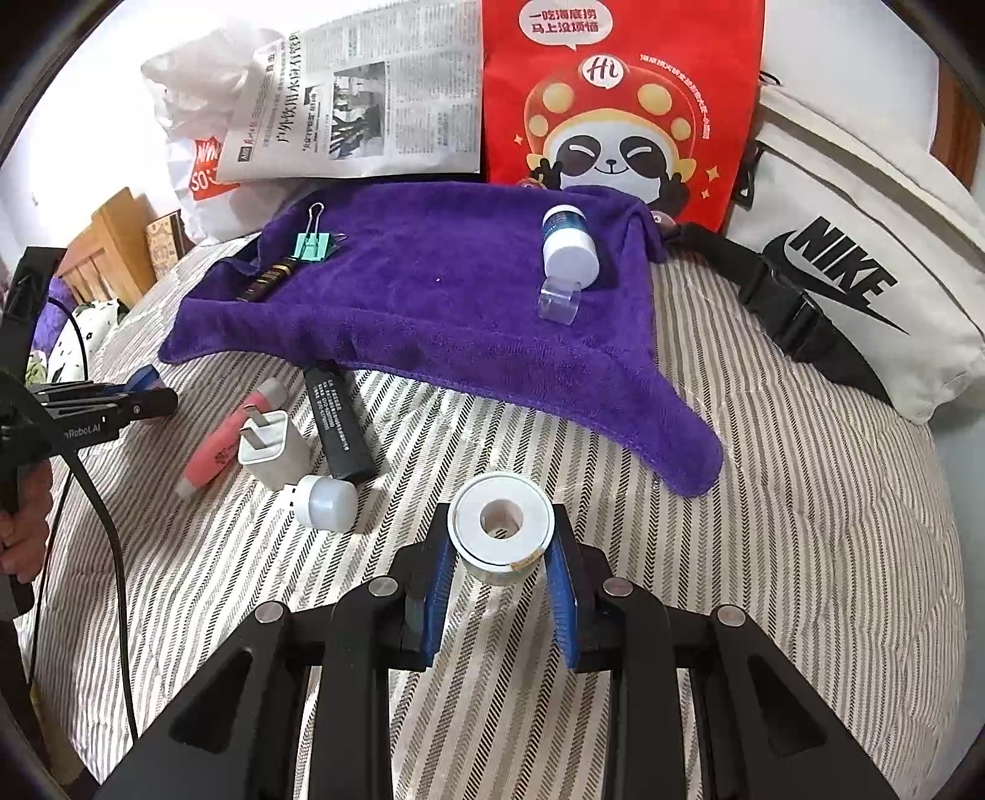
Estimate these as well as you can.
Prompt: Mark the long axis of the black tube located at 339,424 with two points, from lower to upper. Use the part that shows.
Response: 359,486 and 321,361

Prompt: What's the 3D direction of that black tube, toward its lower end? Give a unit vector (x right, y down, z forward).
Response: (0.47, 0.69, -0.55)

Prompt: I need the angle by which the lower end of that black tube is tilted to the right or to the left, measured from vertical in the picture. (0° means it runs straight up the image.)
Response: Right by 17°

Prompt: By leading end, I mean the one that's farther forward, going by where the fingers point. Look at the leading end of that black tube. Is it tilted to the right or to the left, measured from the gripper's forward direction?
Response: Left

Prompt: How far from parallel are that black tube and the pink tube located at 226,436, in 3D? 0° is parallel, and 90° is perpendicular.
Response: 60°

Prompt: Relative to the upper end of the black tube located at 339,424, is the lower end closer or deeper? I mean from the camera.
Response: Closer

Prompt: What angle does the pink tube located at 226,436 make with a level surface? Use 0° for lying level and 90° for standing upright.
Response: 6°

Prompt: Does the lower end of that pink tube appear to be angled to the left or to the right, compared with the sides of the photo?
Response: Left

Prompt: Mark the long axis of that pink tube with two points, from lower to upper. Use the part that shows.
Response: 181,499 and 276,377

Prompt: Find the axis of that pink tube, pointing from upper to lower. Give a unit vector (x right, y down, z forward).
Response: (-0.52, 0.72, -0.45)

